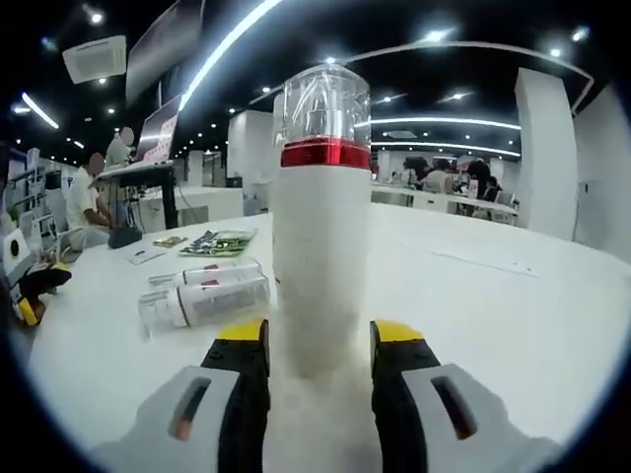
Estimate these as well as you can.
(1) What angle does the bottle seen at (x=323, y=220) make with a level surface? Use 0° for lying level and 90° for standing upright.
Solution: 85°
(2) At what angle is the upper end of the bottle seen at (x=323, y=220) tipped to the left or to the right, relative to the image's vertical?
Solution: 2° right
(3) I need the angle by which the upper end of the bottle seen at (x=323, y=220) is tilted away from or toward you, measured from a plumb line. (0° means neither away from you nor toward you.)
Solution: 5° away
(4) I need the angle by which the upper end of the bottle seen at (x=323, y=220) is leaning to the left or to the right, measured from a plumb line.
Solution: 1° right
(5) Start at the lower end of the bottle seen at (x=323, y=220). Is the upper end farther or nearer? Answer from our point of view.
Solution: nearer
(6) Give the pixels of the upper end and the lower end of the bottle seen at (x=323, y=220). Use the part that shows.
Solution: (x=328, y=64) and (x=316, y=377)
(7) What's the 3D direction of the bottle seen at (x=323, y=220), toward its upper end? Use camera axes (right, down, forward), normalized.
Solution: x=0.03, y=-0.98, z=-0.19
